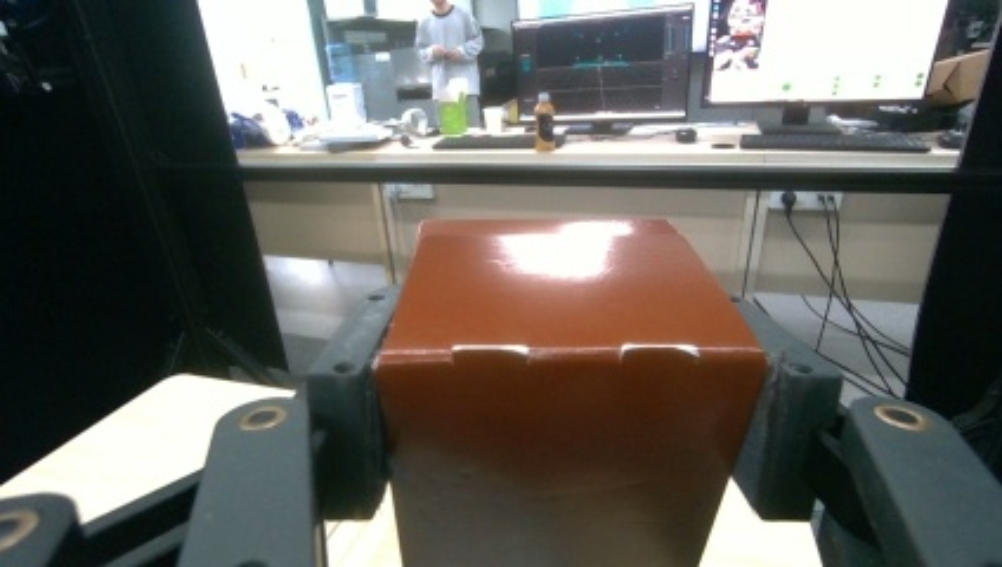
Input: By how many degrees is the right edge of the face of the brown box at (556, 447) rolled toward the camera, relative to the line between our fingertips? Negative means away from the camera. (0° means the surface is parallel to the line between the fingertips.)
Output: -1
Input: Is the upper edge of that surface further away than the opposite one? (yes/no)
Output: no
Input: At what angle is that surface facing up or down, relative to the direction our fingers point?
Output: down by 10 deg
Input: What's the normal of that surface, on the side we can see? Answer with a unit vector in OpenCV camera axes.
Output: (0.02, 0.47, -0.88)
